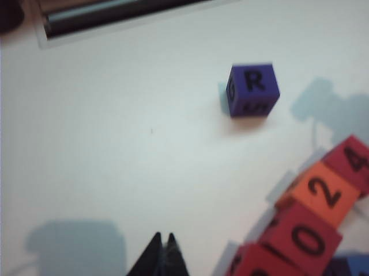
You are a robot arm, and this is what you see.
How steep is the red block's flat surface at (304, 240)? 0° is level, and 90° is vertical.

0°

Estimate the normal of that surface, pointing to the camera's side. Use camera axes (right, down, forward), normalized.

x=0.02, y=-0.45, z=-0.89

